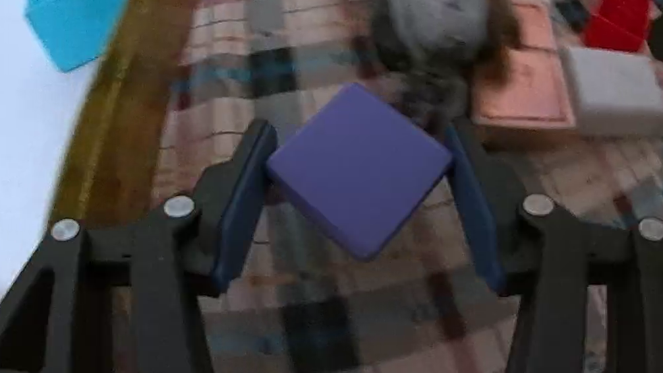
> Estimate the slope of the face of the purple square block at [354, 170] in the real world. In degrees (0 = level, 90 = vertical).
4 degrees
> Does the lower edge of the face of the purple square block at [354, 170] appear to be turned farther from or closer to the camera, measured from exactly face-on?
closer to the camera
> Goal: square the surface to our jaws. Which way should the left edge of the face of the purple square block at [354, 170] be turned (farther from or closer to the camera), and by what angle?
turn it 1 degree closer to the camera
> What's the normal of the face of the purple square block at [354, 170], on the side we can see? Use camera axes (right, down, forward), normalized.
[-0.06, -0.31, -0.95]
